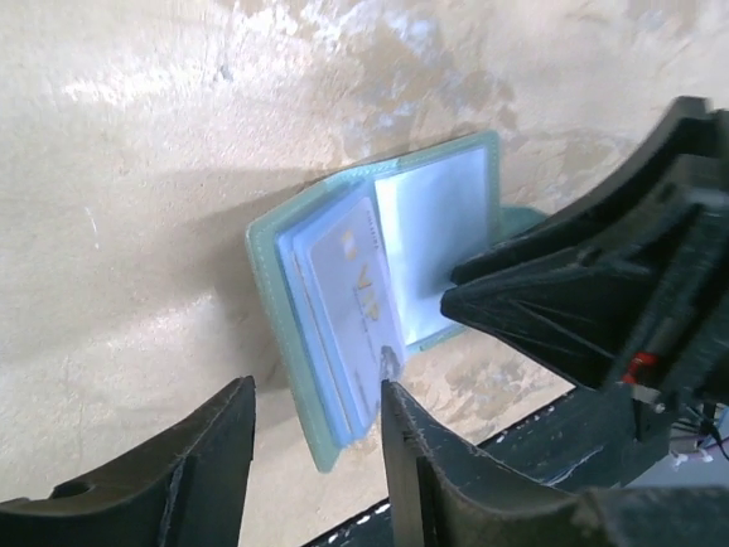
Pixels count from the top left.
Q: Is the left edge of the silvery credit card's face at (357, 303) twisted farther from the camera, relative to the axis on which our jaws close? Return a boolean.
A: False
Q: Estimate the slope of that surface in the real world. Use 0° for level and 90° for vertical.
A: 38°
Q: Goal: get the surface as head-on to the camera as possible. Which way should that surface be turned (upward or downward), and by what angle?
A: Turn it 2° downward
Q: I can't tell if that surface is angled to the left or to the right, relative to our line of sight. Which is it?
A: To the right
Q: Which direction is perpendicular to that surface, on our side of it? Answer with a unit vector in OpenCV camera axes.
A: x=0.91, y=-0.04, z=-0.41
